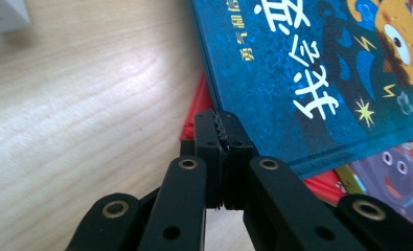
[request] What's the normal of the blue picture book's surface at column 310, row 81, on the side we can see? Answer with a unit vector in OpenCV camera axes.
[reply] [0.33, -0.17, -0.93]
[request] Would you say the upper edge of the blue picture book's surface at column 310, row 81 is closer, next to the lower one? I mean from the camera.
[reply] nope
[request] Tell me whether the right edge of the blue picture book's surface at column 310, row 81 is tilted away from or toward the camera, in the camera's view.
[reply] away
